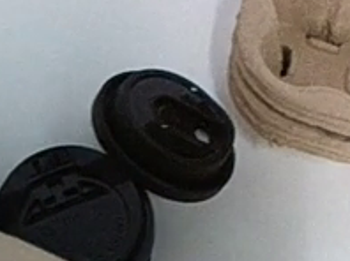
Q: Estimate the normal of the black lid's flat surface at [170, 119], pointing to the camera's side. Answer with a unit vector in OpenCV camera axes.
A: [0.34, -0.60, -0.73]
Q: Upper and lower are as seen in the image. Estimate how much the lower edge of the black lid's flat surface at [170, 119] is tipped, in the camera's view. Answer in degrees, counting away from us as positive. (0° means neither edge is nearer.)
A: -40
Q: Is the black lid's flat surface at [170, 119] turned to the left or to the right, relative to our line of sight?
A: right
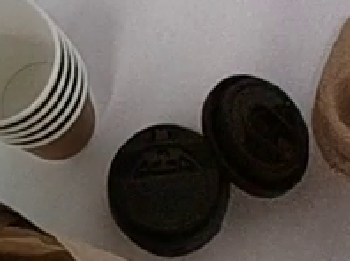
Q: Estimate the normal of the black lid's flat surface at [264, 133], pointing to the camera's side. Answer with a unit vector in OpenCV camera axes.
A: [0.25, -0.41, -0.88]
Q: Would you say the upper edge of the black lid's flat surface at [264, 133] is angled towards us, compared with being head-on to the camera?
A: no
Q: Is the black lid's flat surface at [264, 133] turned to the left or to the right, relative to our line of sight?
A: right
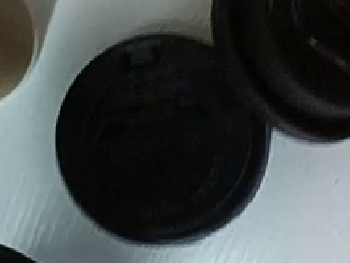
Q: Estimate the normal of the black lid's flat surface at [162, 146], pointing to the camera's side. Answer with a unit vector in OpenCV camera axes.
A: [-0.12, -0.05, -0.99]
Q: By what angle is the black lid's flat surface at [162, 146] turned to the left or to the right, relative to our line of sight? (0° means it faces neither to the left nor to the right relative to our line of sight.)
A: left by 8°
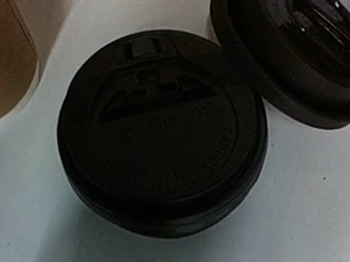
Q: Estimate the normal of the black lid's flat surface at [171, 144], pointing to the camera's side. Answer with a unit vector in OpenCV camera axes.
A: [-0.05, -0.40, -0.92]
